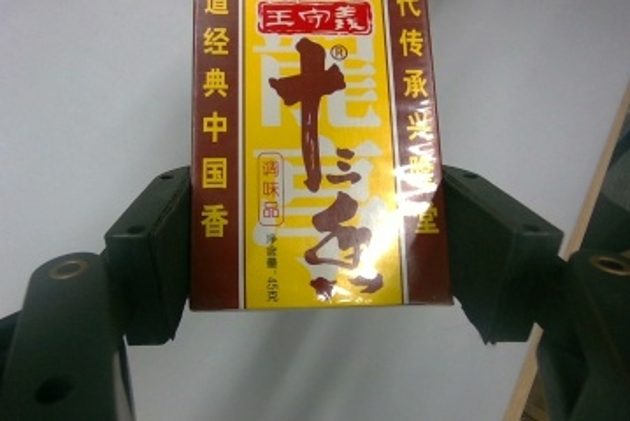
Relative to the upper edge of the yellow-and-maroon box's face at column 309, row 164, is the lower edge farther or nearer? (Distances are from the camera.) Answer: Nearer
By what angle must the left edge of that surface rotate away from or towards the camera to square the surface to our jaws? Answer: Turn it 2° away from the camera
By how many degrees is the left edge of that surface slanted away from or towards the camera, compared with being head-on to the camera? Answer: 6° towards
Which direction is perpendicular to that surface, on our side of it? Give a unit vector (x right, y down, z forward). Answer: x=0.11, y=-0.17, z=-0.98
